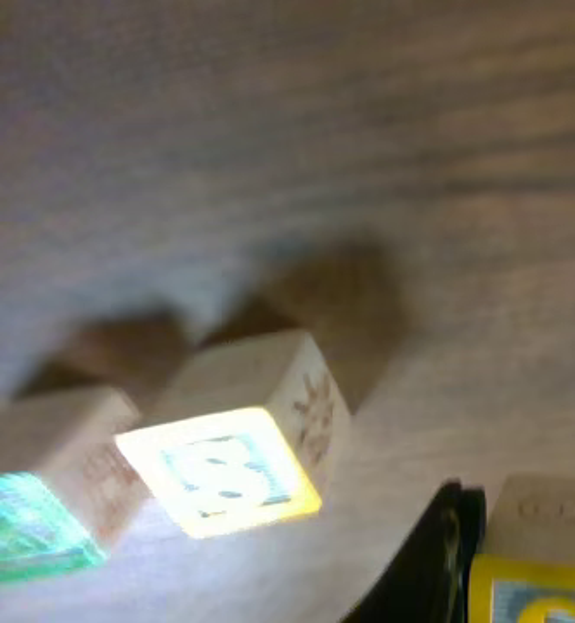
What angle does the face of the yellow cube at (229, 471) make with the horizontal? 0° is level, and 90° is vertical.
0 degrees.
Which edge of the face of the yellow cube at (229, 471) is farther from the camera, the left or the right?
The left edge.
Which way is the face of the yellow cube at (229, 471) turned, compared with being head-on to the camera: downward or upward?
Downward.
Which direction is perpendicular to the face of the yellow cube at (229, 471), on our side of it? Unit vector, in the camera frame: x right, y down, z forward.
[-0.31, 0.48, -0.82]
